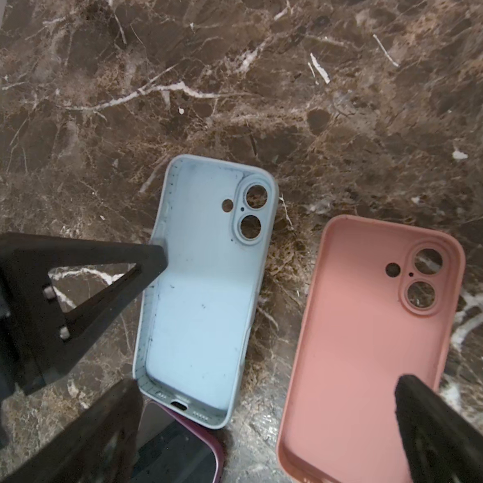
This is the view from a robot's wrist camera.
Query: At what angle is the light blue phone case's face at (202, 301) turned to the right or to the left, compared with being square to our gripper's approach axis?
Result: To the left by 21°.
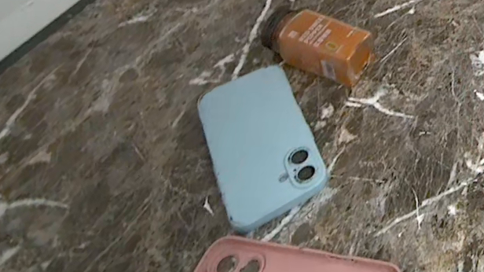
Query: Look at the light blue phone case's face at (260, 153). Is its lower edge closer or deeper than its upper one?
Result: Closer.
